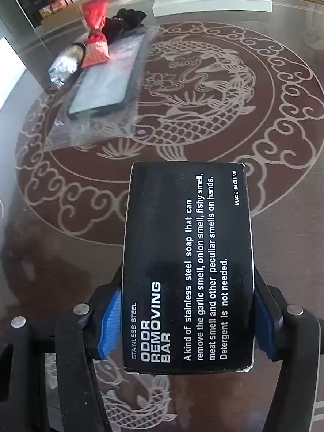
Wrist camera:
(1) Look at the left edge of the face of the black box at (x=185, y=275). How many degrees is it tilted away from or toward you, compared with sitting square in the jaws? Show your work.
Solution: Normal (right, down, forward): [-0.09, -0.34, -0.94]
Line between the fingertips: [0.99, 0.00, -0.10]
Result: 0°
